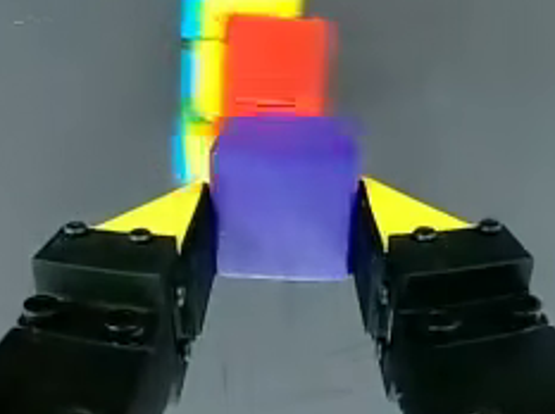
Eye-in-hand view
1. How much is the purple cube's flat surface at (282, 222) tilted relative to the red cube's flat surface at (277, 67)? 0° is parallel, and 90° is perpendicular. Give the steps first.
Normal (right, down, forward): x=-0.04, y=0.57, z=-0.82
Other normal: x=0.27, y=0.31, z=-0.91
Result: 24°
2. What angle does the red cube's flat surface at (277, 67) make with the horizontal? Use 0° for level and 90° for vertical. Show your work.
Normal (right, down, forward): x=0.27, y=0.31, z=-0.91
Up: x=0.29, y=0.34, z=-0.90
Result: 2°
